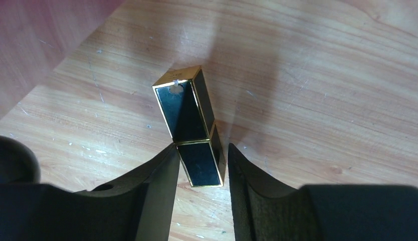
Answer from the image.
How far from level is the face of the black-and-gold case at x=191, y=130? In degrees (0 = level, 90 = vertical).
1°
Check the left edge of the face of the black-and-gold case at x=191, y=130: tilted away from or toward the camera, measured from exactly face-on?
away
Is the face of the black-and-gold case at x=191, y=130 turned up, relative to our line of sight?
no
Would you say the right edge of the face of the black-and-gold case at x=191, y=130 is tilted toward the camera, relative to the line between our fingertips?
yes
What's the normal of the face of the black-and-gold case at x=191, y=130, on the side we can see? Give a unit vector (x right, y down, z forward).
[-0.15, 0.50, -0.85]
